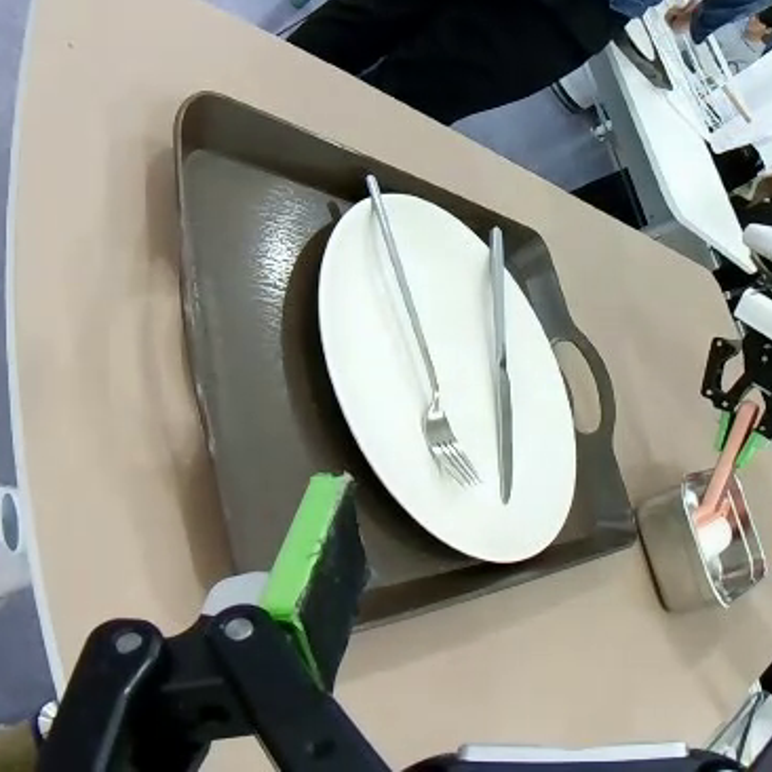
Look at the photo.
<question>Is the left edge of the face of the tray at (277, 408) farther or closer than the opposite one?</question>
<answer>Closer.</answer>
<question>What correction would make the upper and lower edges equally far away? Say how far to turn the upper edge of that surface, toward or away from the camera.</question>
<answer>Turn it toward the camera by 20 deg.</answer>
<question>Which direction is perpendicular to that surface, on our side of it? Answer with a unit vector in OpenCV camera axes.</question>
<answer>[0.67, -0.31, -0.68]</answer>
